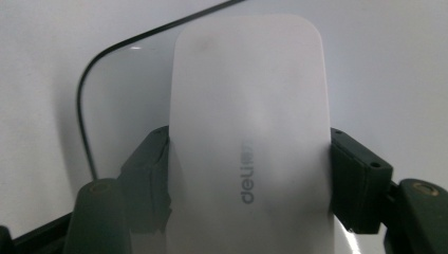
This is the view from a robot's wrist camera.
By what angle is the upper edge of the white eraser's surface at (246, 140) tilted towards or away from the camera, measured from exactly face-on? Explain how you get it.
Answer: Normal (right, down, forward): (-0.05, -0.18, -0.98)
Result: 7° away
